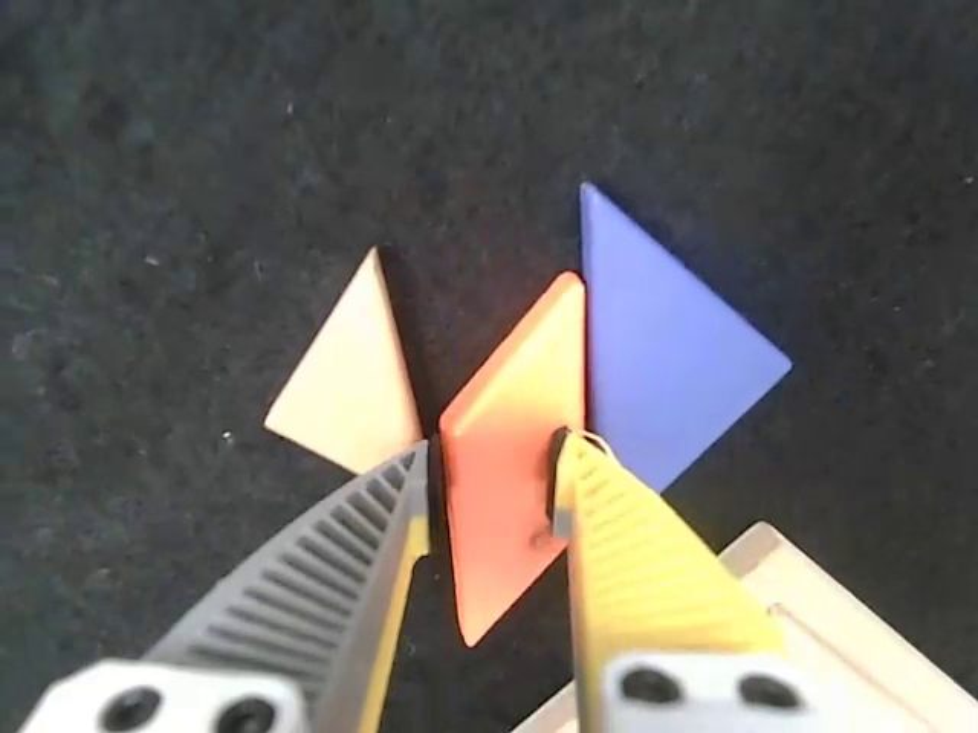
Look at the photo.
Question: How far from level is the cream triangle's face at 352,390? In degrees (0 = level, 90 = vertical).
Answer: 3°

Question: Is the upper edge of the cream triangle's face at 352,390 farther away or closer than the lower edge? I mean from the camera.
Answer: Closer

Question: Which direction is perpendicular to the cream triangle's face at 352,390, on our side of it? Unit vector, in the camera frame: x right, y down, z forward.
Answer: [0.02, 0.37, -0.93]

